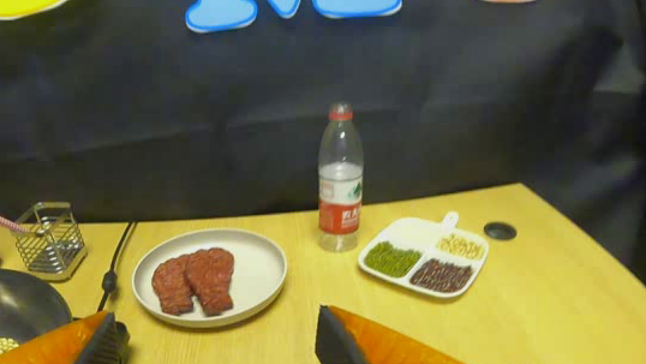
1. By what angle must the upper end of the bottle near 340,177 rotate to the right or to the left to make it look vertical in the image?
Turn it to the left by 1°
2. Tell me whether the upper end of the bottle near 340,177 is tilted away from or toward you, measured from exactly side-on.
Toward me
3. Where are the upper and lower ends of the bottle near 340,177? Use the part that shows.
339,102 and 337,251
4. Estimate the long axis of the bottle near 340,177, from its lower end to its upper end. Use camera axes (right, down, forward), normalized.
(0.00, -0.97, -0.25)
